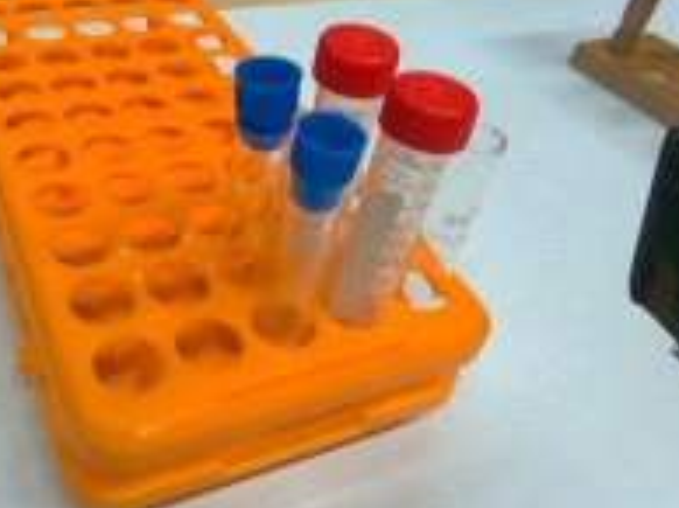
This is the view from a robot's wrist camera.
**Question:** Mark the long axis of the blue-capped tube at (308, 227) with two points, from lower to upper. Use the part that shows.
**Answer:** (280, 344) and (335, 112)

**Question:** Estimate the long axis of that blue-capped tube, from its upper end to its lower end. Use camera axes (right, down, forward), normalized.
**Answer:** x=-0.20, y=0.70, z=0.69

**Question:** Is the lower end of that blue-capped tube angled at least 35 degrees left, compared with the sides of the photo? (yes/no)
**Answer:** No.

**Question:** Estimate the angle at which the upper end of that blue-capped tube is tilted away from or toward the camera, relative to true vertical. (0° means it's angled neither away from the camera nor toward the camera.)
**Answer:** Toward the camera by 2 degrees.

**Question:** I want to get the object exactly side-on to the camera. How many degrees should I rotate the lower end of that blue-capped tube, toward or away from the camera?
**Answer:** Turn it toward the camera by 43 degrees.

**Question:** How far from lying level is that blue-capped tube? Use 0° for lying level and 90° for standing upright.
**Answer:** 87 degrees.

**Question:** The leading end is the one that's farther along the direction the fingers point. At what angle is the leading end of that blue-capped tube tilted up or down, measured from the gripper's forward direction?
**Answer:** Down by 71 degrees.

